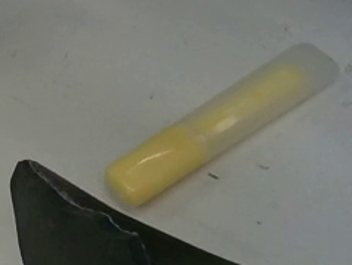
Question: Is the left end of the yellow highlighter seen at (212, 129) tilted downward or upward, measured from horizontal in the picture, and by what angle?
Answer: 33 degrees down

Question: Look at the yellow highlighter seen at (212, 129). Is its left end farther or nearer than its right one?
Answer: nearer

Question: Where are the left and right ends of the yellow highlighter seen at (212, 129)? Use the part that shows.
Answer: (113, 192) and (328, 55)

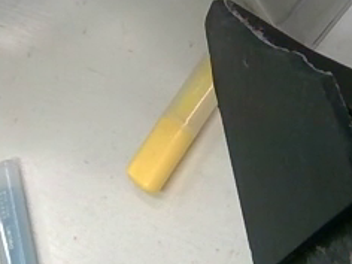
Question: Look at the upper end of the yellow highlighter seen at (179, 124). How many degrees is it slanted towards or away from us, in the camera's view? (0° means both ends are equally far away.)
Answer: 3 degrees away

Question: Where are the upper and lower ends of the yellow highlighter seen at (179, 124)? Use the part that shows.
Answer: (216, 62) and (140, 187)

